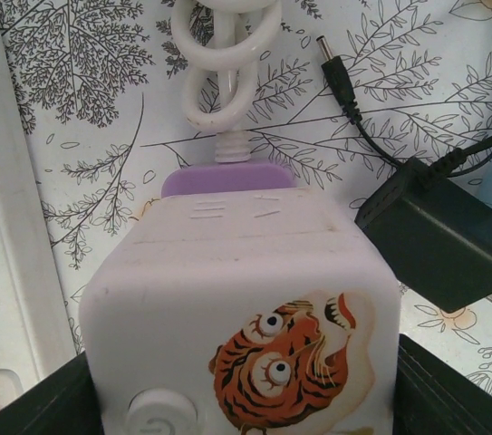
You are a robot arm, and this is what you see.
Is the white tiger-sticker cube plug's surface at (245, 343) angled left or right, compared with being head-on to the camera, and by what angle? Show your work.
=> Normal (right, down, forward): x=0.02, y=0.17, z=-0.99
Result: 1 degree right
